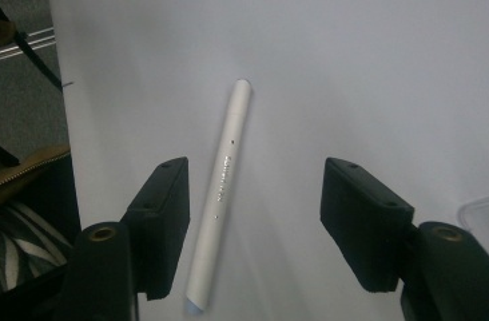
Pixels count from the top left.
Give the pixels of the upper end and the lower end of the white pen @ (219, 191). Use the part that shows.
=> (242, 79) and (193, 314)
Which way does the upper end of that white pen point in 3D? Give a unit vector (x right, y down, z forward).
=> [0.18, -0.93, 0.31]
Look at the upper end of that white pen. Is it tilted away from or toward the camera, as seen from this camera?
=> away from the camera
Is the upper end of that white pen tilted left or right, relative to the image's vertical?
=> right
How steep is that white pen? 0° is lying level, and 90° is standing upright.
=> 1°
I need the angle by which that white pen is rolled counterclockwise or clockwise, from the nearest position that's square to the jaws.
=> 14° clockwise
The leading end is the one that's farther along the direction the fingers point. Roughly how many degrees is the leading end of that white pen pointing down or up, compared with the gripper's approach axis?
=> 54° up
